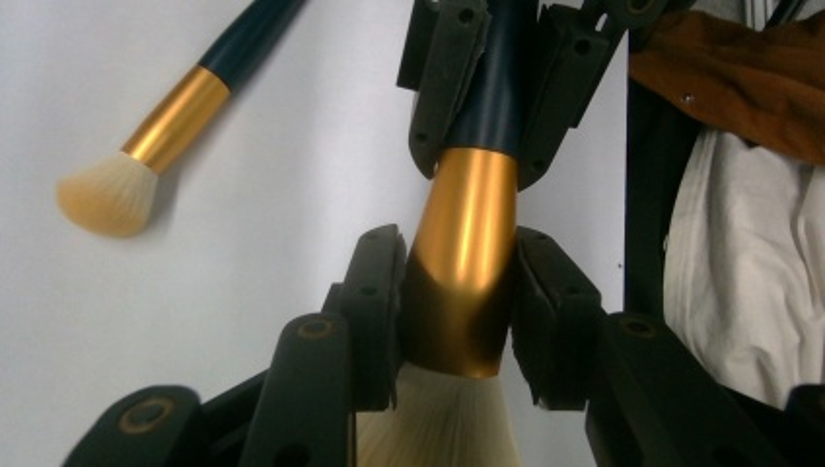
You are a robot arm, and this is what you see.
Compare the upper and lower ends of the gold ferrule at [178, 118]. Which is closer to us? Lower.
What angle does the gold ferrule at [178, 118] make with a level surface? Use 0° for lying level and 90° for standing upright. 5 degrees.
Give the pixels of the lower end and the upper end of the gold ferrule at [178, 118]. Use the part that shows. [140, 162] and [215, 75]
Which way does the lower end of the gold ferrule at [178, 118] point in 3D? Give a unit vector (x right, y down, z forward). (-0.47, 0.83, -0.30)
